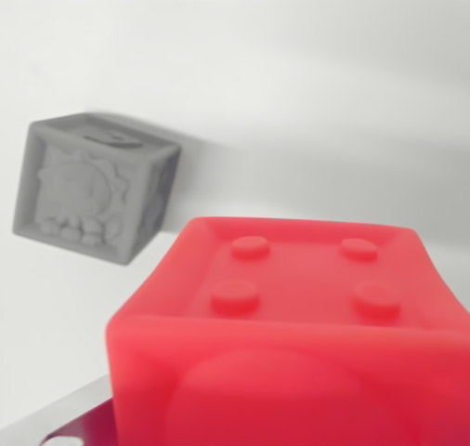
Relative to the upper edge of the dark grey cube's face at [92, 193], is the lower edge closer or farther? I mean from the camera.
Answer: farther
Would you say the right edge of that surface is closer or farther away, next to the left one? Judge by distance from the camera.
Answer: closer
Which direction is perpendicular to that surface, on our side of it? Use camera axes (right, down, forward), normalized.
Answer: [-0.17, 0.28, -0.95]
